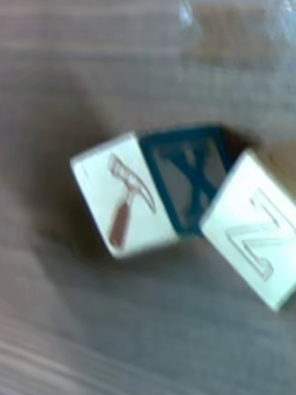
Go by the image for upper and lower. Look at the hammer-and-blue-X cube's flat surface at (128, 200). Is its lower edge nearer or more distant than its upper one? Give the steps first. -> Normal (right, down, forward): [-0.75, 0.23, -0.62]
Result: more distant
